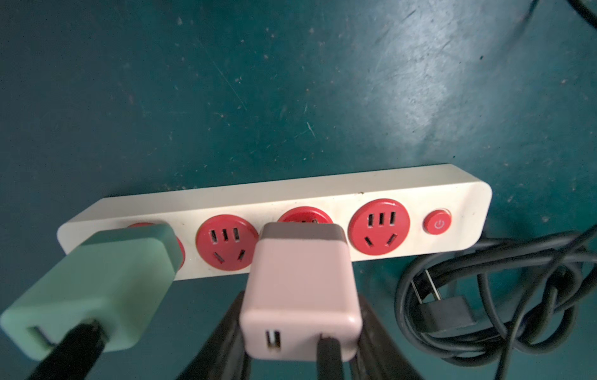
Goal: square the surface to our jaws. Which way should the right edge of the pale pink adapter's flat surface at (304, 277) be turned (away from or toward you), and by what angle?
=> 0 degrees
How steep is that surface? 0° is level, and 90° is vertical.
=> 85 degrees
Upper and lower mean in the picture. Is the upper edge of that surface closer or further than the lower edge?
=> Further
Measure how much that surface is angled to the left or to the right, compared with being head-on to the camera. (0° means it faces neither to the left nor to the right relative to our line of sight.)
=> Right by 1 degree
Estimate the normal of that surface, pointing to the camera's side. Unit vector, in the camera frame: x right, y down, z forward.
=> [0.00, -0.86, -0.50]
